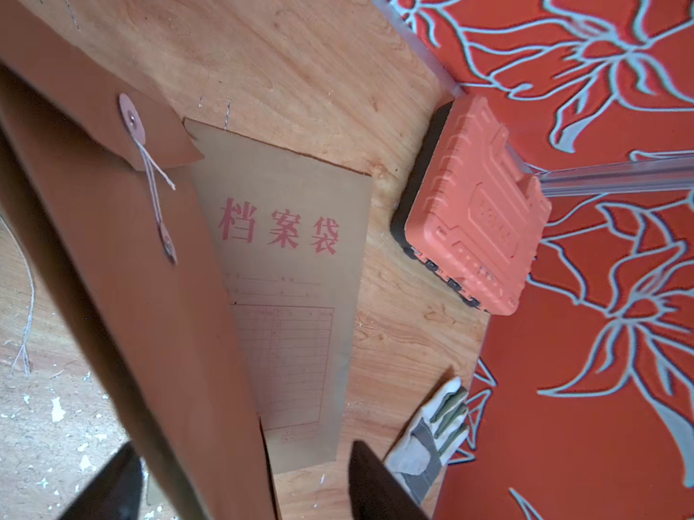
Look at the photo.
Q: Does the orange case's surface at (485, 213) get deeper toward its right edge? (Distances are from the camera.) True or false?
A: true
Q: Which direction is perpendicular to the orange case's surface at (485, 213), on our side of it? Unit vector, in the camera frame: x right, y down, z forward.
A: x=0.70, y=0.10, z=-0.71
